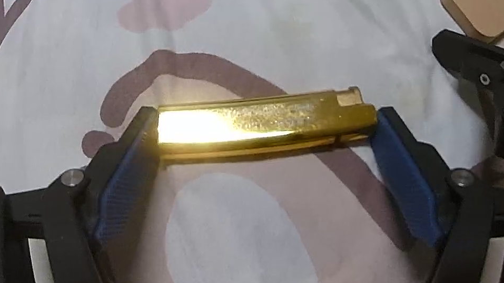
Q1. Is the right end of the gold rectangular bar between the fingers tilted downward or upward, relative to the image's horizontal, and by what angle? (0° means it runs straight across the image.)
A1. up by 7 deg

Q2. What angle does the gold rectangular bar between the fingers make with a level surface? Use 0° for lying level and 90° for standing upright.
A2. 3 deg

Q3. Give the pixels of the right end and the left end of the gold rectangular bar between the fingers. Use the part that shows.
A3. (375,109) and (157,136)

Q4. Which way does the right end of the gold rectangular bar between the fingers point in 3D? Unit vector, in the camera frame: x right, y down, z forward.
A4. [0.99, -0.12, -0.02]

